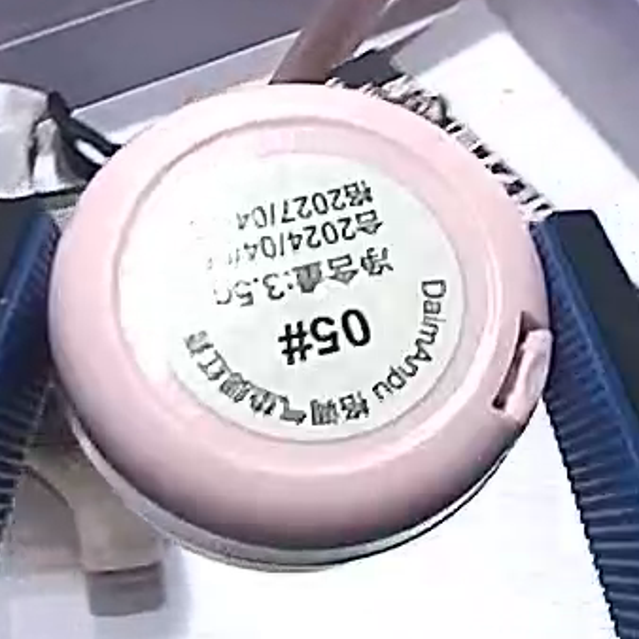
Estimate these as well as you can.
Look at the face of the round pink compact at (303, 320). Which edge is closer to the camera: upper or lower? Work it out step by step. Normal (right, down, forward): (0.12, -0.33, -0.94)
Result: lower
